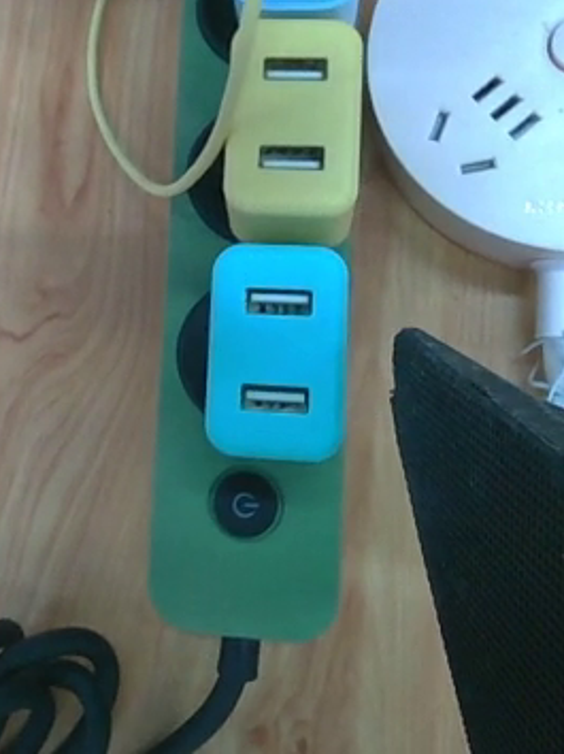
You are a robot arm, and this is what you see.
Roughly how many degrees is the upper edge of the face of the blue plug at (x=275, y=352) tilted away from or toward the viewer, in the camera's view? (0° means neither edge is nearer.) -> 0 deg.
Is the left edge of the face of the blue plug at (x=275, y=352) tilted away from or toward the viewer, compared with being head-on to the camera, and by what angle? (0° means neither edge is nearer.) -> Away by 3 deg.
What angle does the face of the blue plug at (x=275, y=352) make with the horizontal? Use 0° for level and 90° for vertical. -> 8 deg.
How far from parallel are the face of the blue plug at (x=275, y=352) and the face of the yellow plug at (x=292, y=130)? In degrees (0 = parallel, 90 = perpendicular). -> 3 deg.
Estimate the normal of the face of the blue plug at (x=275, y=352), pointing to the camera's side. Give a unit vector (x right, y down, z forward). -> x=-0.05, y=0.03, z=-1.00
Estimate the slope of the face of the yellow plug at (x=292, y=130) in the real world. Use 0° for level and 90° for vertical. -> 6 deg.
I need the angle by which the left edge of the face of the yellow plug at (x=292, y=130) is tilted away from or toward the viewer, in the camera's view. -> Away by 4 deg.
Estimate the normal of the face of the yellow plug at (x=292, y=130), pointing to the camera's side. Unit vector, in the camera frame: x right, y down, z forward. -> x=-0.07, y=-0.02, z=-1.00
